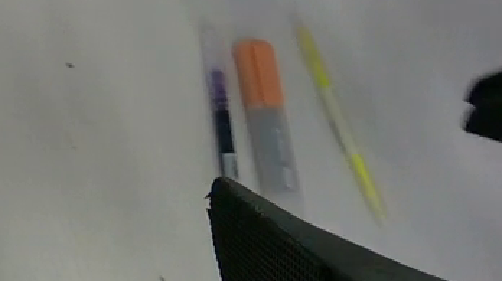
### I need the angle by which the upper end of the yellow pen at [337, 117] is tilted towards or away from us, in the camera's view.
4 degrees towards us.

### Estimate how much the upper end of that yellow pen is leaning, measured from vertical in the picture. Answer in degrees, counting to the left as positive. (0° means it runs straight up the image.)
23

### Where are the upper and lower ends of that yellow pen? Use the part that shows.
[295, 19] and [381, 221]

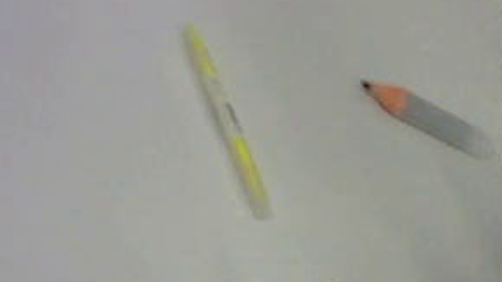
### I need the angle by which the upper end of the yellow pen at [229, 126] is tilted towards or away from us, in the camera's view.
40 degrees away from us.

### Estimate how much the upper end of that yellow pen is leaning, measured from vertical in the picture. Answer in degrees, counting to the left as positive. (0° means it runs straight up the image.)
23

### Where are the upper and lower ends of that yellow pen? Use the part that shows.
[186, 25] and [267, 218]

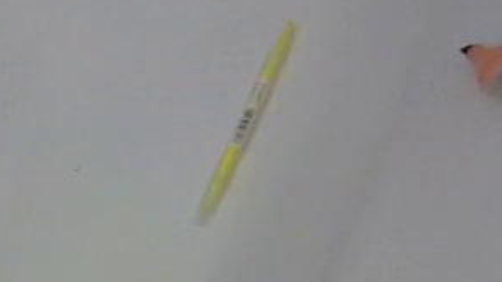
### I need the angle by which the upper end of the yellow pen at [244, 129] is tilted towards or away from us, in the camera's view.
31 degrees away from us.

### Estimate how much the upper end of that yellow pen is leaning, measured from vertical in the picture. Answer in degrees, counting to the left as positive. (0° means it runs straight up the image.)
-25

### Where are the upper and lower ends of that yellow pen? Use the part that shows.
[293, 22] and [200, 223]

